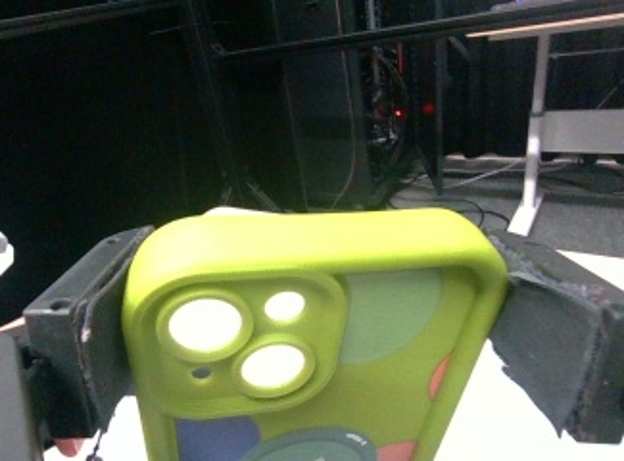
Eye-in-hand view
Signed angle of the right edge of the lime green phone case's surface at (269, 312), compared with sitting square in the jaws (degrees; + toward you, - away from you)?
-9
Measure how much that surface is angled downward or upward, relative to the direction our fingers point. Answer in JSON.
{"direction": "down", "degrees": 10}
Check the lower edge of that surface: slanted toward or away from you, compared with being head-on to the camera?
away
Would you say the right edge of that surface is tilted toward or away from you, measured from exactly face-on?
away
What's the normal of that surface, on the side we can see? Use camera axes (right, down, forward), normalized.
x=0.24, y=0.46, z=-0.85
